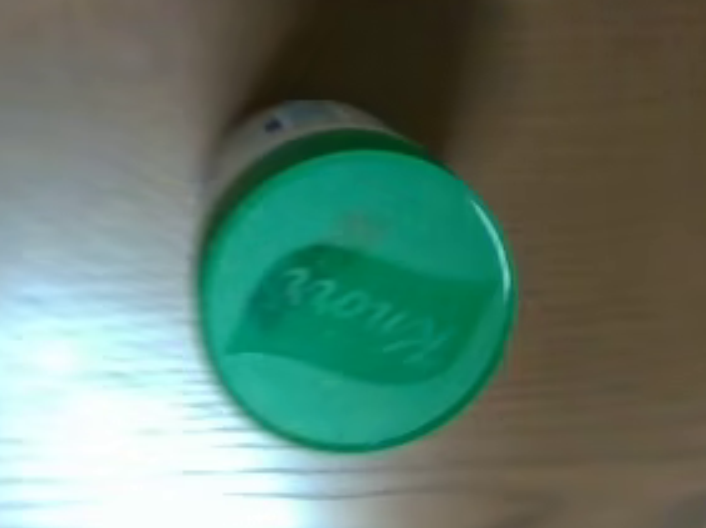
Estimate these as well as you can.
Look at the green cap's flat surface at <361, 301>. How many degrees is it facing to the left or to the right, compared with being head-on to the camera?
to the right by 9 deg
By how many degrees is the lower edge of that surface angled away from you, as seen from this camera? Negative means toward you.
16
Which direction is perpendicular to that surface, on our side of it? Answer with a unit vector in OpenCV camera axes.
[0.14, 0.23, -0.96]
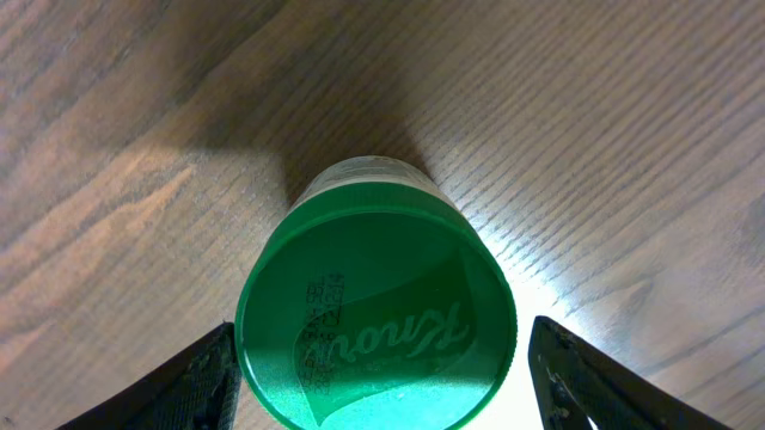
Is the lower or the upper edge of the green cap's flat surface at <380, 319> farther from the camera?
the lower edge
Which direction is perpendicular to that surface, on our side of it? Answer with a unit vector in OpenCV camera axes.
[0.02, 0.18, -0.98]
